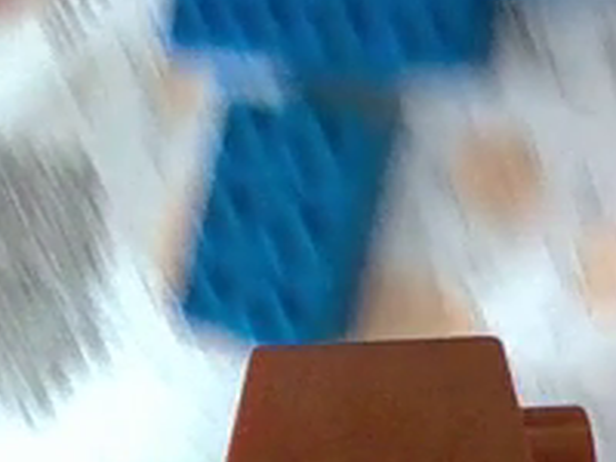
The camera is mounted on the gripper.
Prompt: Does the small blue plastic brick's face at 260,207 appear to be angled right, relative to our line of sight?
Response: no

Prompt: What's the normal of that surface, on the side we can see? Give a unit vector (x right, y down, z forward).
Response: x=-0.41, y=0.04, z=-0.91

